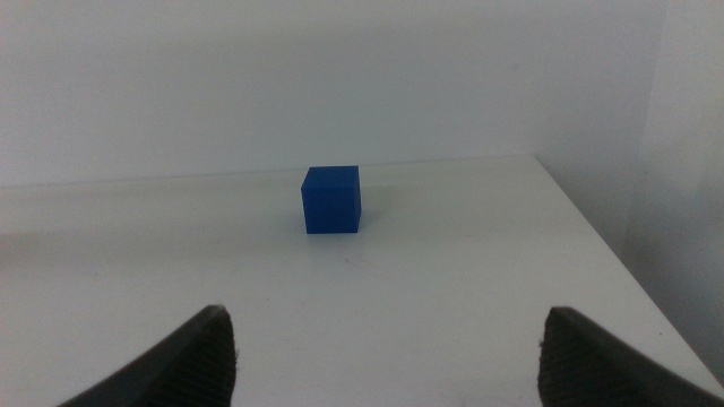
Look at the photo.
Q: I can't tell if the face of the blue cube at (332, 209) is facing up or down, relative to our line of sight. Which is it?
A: Down.
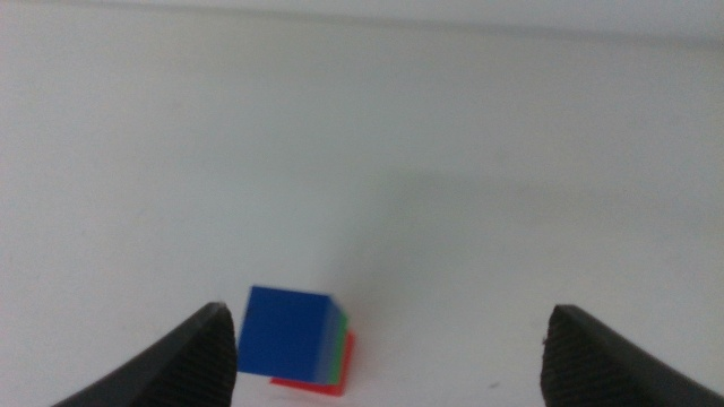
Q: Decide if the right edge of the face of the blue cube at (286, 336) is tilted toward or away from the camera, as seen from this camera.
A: Toward the camera.
